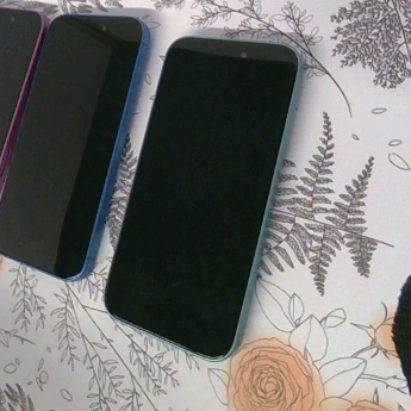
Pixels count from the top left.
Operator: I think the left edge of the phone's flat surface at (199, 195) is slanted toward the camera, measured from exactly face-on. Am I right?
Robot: No.
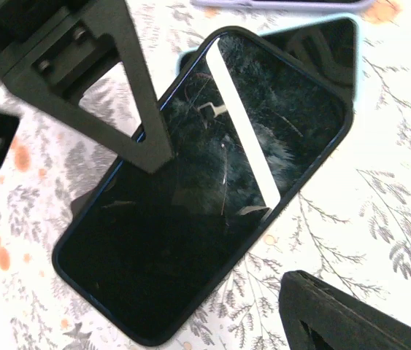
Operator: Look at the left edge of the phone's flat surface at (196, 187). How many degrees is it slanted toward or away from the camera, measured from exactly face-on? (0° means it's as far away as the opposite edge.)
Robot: 1° toward the camera.
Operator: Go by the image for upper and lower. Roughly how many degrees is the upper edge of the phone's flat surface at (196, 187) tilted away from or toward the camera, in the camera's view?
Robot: 5° toward the camera.
